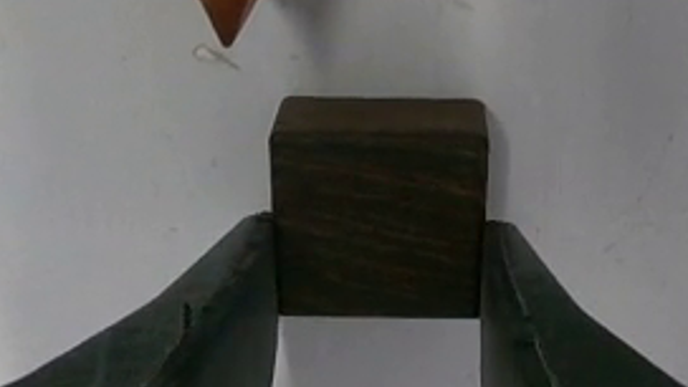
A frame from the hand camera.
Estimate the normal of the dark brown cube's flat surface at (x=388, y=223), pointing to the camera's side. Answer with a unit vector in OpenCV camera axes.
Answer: [-0.07, 0.42, -0.90]
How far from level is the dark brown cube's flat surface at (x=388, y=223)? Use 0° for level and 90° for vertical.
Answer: 2°
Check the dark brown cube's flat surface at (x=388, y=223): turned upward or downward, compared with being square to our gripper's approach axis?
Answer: Up
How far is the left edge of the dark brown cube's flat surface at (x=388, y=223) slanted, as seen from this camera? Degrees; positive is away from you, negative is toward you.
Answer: 2
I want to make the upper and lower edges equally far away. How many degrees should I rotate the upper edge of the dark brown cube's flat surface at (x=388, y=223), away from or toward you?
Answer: Turn it 27° away from me
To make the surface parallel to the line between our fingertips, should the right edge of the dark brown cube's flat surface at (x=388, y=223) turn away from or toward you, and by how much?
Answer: Turn it 1° toward me
